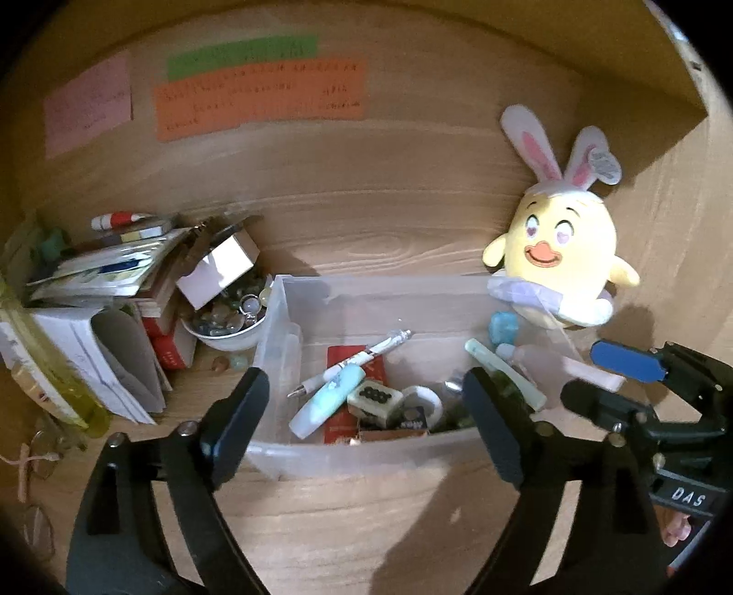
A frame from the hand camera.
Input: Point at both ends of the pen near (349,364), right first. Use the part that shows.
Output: (411,331) and (286,396)
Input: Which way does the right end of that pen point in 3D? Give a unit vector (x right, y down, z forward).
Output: x=0.75, y=-0.29, z=0.60
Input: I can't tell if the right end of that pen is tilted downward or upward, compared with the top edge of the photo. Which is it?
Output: Up
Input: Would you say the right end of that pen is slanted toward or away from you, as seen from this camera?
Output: Away
